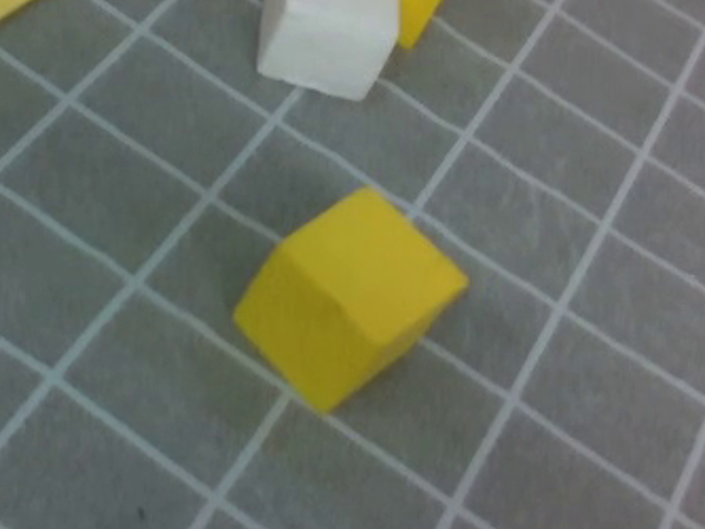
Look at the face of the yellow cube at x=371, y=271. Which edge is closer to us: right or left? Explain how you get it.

Normal (right, down, forward): (0.39, -0.53, -0.75)
Result: The left edge

